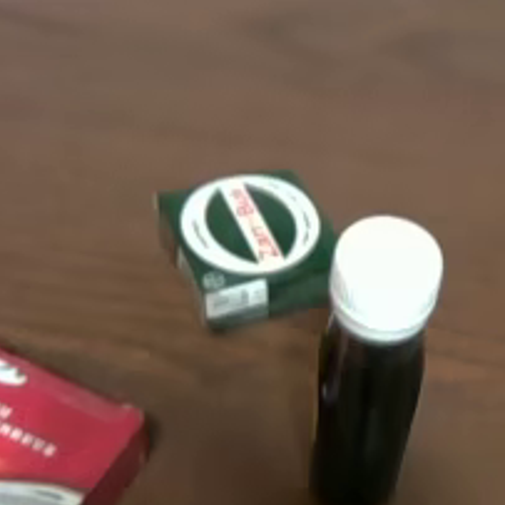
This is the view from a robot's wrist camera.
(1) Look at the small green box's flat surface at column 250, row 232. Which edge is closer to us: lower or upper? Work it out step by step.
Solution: Normal (right, down, forward): x=0.03, y=-0.65, z=-0.76
Result: Lower.
